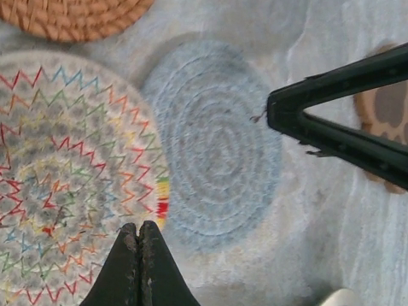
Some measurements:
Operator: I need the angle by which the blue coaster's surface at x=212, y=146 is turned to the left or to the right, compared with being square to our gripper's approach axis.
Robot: 34 degrees to the right
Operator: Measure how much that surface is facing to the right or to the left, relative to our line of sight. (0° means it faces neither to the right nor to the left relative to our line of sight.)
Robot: 43 degrees to the right
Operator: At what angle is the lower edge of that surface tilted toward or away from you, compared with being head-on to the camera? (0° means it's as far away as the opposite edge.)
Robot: 2 degrees away from me
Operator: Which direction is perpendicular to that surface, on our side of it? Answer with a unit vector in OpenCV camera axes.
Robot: x=0.67, y=0.05, z=-0.74
